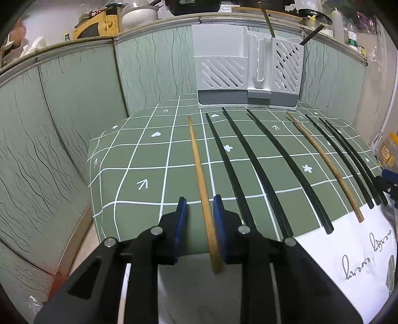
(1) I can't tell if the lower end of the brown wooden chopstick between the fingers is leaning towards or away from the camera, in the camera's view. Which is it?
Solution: Towards.
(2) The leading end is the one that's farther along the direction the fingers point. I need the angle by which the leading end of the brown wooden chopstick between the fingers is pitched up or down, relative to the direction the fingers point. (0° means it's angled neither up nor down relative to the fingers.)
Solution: Up by 27°.
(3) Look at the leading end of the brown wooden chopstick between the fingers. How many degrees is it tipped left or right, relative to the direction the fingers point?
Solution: Left by 8°.
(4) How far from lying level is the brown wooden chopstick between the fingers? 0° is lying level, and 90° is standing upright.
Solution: 0°.
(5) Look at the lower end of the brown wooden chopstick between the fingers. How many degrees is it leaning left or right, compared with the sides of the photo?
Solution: Right by 10°.
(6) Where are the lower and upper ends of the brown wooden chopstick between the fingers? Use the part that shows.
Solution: 218,272 and 189,116
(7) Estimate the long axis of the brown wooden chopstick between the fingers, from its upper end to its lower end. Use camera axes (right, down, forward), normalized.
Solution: [0.13, 0.65, -0.75]
